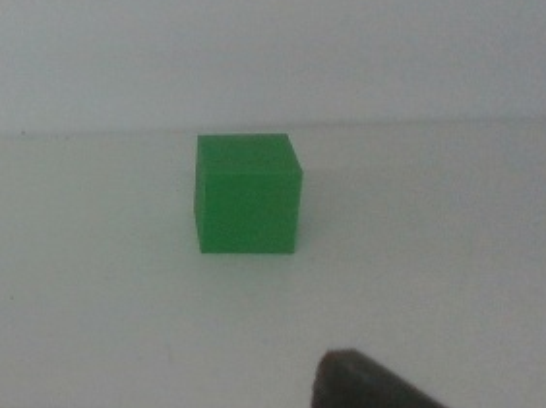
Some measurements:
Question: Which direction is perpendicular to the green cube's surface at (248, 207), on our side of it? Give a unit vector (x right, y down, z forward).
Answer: (0.15, 0.52, -0.84)

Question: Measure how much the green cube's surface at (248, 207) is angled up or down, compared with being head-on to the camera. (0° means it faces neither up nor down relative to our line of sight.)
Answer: 32° down

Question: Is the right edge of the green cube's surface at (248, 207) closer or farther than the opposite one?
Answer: Farther

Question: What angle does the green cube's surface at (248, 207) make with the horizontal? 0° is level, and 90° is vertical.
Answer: 87°

